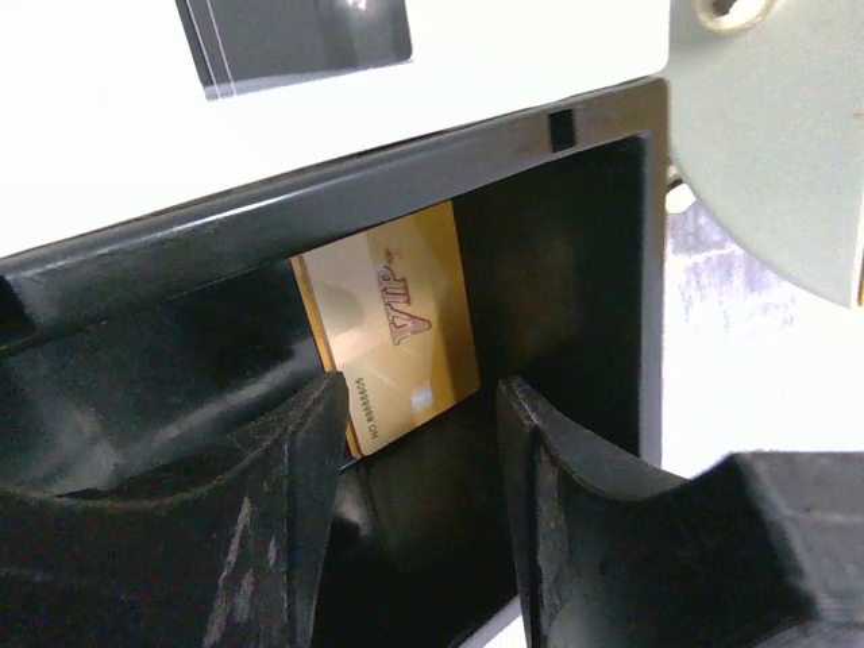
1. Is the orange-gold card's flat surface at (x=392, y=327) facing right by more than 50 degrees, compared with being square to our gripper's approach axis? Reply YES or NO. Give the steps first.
Normal (right, down, forward): [0.55, 0.32, -0.77]
Fingers: [0.02, -0.78, 0.63]
Result: NO
